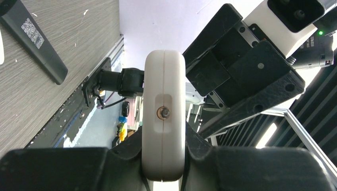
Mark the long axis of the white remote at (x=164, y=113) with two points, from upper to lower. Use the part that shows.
(x=166, y=50) and (x=161, y=181)
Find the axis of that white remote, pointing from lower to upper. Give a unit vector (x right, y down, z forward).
(0.04, -0.99, 0.13)
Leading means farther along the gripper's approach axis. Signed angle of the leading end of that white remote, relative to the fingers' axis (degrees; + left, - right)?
-2
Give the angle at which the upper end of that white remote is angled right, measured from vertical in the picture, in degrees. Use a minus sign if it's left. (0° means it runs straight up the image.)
2
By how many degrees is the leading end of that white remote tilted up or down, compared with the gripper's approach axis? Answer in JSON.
{"direction": "up", "degrees": 33}
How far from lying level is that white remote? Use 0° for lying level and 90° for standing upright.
5°.
